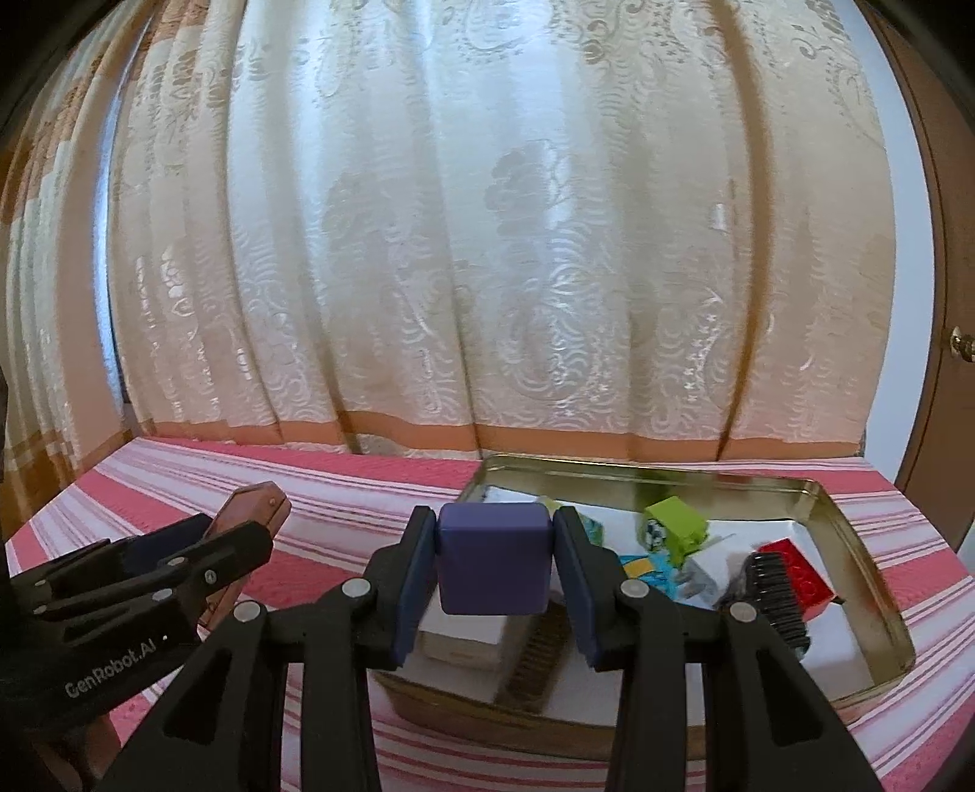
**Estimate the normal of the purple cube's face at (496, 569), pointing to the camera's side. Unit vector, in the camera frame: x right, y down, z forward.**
x=-0.02, y=0.20, z=-0.98

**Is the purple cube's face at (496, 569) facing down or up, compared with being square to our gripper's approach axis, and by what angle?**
0°.

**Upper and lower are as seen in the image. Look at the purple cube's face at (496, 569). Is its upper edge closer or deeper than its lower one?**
Closer.

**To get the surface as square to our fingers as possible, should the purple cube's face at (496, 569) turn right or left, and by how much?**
0°.

